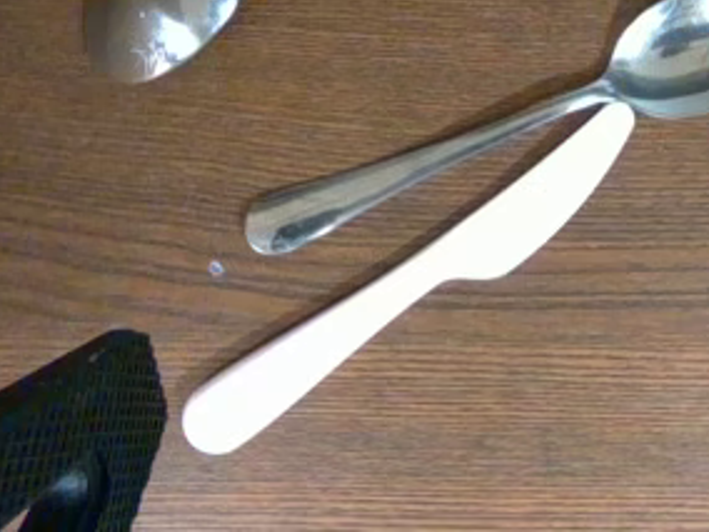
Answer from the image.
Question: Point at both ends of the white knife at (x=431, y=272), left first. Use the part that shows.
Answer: (x=185, y=435) and (x=644, y=130)

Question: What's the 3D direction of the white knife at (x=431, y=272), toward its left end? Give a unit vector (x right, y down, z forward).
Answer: (-0.82, 0.53, 0.21)

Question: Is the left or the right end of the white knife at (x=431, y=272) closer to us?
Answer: right

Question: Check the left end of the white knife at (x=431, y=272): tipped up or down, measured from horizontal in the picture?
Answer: down

